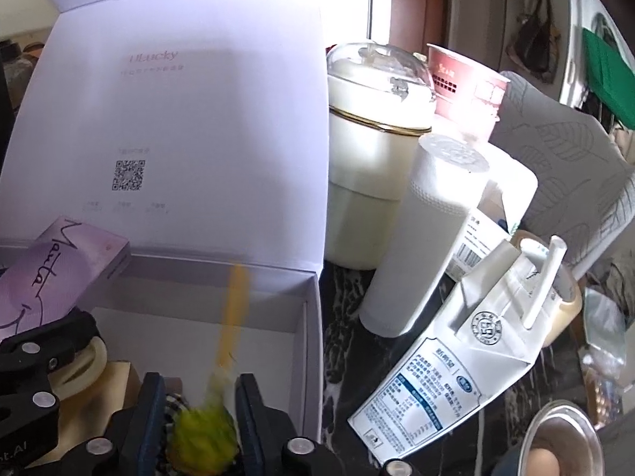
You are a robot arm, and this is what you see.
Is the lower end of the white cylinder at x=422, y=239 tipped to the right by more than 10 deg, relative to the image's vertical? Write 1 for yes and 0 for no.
0
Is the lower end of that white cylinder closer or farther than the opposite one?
farther
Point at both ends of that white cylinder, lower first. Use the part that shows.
x=377, y=336 and x=455, y=138
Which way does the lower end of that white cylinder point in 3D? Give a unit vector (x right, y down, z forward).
(-0.14, 0.77, 0.62)
